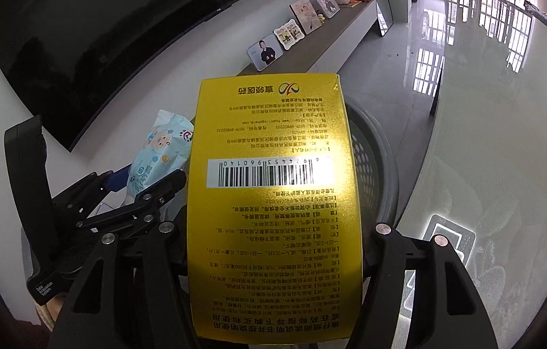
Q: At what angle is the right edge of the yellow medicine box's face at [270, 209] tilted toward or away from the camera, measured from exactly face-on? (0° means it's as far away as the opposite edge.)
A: Toward the camera by 3°
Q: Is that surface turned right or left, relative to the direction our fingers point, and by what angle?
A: Left by 3°
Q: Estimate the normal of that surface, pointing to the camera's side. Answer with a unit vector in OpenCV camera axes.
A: (-0.04, -0.24, -0.97)
